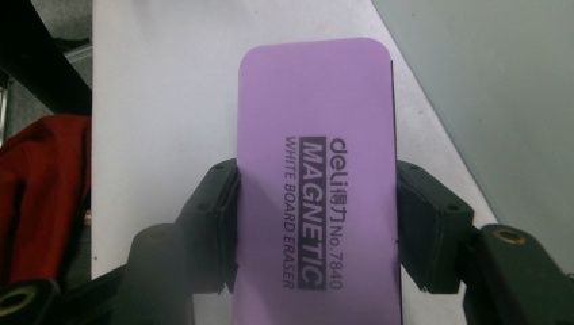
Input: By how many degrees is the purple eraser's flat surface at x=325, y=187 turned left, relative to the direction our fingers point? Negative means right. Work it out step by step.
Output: Normal (right, down, forward): (-0.15, -0.15, -0.98)
Fingers: (-0.01, -0.31, 0.95)
Result: 10
